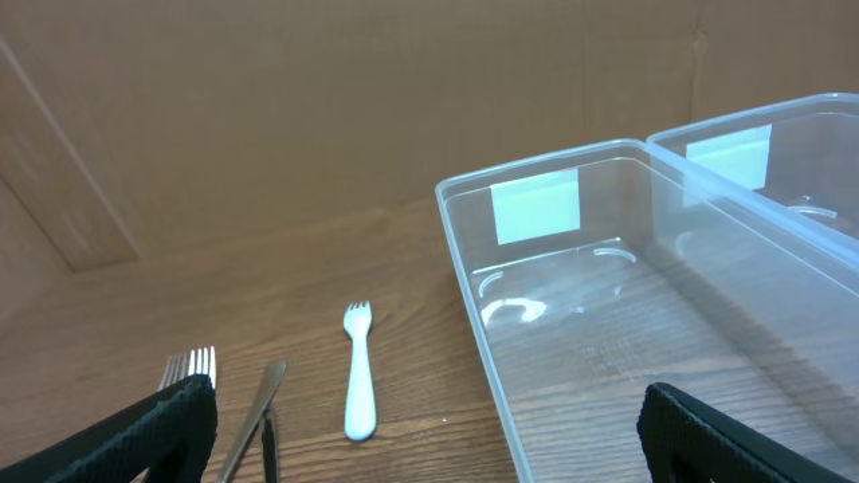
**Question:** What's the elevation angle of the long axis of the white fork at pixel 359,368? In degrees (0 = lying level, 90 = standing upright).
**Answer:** 0°.

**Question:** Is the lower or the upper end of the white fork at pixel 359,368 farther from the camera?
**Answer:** The upper end.

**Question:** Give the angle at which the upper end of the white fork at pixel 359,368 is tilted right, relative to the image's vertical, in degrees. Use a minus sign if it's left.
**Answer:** -2

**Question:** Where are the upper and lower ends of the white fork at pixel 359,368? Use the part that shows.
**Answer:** 357,301 and 362,440

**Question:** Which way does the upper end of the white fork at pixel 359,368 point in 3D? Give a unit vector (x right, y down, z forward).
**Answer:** x=-0.16, y=-0.45, z=0.88

